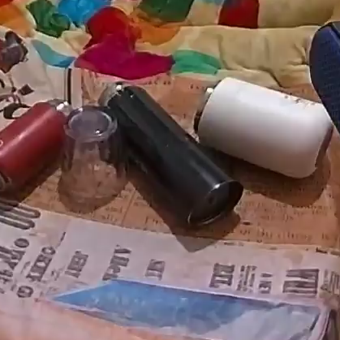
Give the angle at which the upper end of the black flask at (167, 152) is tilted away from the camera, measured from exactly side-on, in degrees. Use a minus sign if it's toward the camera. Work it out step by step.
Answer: Ends: upper (113, 85); lower (223, 217)
Axis, lower to upper (right, down, forward): (-0.52, -0.66, 0.54)
Result: 36
